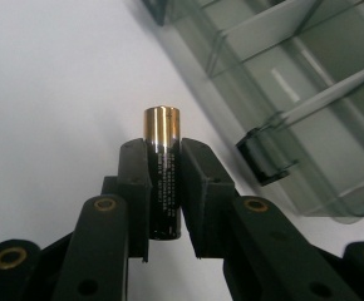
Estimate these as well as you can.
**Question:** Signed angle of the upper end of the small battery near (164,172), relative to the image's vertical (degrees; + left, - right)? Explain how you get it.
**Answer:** Ends: upper (162,106); lower (166,240)
Result: 2

